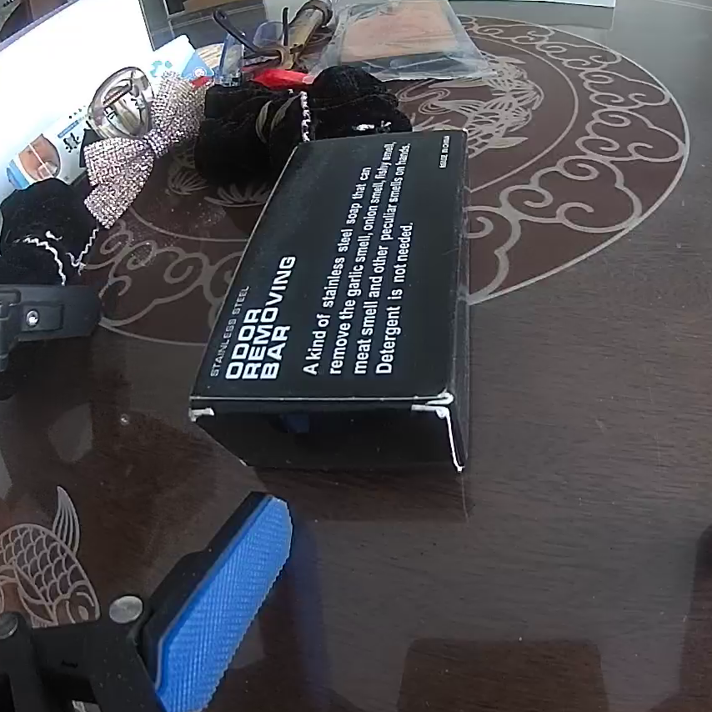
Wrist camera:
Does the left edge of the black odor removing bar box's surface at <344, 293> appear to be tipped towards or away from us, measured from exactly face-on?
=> away
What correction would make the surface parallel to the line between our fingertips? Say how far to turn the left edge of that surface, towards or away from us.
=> 0 degrees
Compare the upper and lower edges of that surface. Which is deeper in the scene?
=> upper
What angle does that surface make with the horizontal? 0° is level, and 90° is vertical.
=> 0 degrees
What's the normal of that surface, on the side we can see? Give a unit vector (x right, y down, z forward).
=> x=-0.23, y=-0.59, z=-0.78
